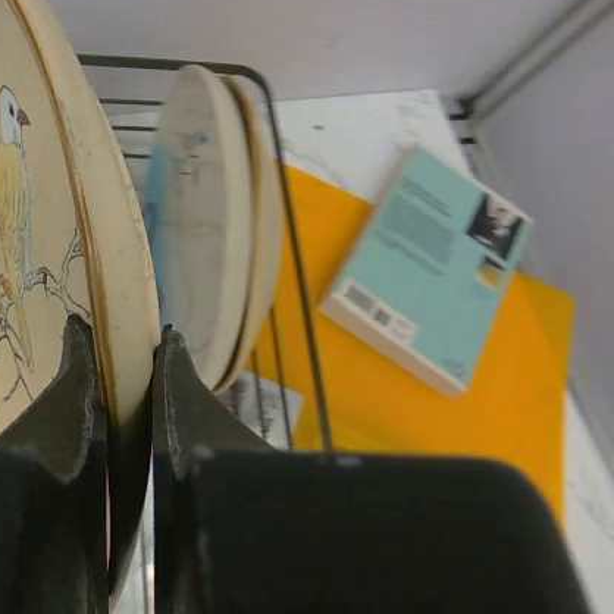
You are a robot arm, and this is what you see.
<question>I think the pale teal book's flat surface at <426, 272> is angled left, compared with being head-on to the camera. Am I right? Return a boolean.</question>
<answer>false</answer>
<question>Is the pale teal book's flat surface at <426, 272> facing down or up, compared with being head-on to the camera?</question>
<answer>up</answer>
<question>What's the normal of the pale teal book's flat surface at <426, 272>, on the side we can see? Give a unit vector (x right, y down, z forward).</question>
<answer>x=0.43, y=-0.31, z=-0.85</answer>
